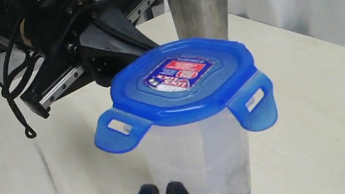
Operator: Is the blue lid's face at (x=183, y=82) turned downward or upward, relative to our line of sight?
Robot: upward
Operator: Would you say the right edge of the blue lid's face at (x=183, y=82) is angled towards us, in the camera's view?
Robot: yep
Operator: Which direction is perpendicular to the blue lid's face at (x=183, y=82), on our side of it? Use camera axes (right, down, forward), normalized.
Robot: x=-0.20, y=-0.83, z=-0.52
